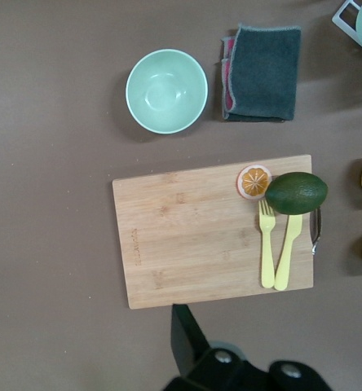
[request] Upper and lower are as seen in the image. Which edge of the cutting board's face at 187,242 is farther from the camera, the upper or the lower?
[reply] The lower edge
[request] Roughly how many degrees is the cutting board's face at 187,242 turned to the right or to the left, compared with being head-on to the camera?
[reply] To the right by 13°
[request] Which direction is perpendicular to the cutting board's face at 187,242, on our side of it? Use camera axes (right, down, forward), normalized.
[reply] [0.20, 0.18, -0.96]
